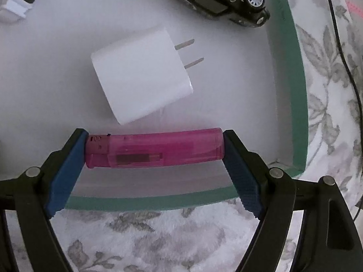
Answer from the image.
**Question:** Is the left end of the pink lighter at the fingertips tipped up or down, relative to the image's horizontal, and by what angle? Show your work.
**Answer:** Ends: left (x=85, y=152); right (x=223, y=143)
Result: down by 3 degrees

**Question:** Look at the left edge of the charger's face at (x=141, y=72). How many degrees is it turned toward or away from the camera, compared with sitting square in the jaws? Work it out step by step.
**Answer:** Normal (right, down, forward): [0.19, 0.17, -0.97]
Line between the fingertips: [0.99, -0.02, 0.14]
Result: toward by 3 degrees

